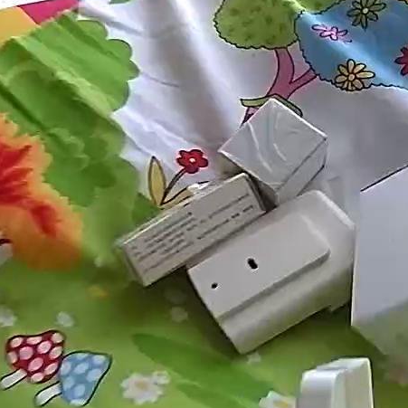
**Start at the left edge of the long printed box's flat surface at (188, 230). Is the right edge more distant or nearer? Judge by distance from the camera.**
More distant

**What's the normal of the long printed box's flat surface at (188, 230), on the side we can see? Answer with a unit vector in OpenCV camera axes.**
x=0.26, y=-0.08, z=-0.96

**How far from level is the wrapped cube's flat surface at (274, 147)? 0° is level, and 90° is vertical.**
40 degrees

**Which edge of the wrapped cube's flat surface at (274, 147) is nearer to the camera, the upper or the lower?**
Lower

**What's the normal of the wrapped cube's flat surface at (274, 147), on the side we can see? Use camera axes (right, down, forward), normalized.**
x=-0.13, y=-0.37, z=-0.92

